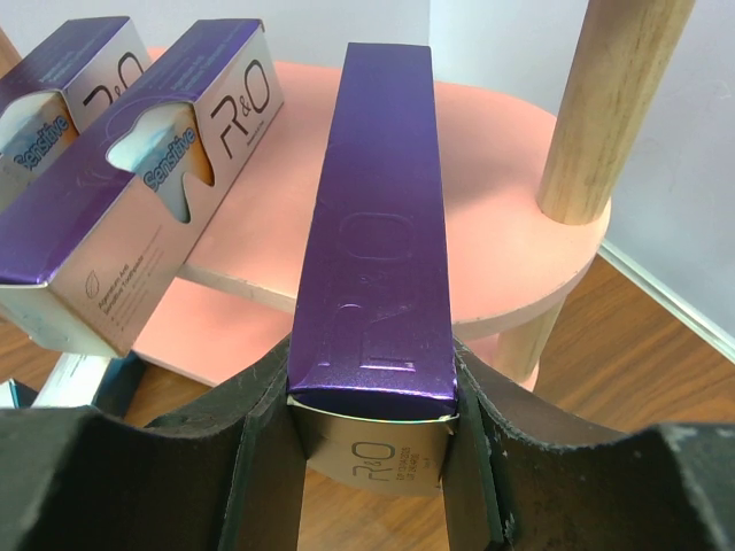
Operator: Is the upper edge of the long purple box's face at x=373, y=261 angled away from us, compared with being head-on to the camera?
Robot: yep
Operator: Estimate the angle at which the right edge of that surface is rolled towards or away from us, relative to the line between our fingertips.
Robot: away by 1°
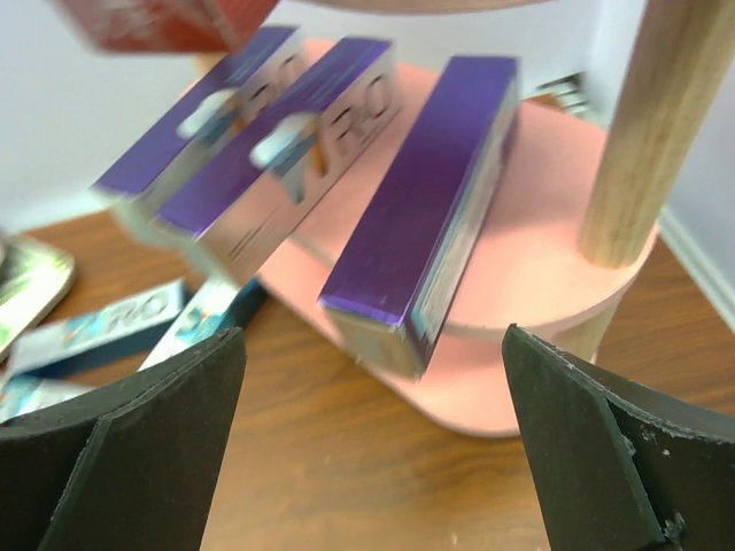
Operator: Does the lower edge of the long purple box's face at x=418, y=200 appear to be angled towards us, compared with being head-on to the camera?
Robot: yep
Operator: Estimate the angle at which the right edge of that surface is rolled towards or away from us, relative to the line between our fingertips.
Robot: towards by 9°
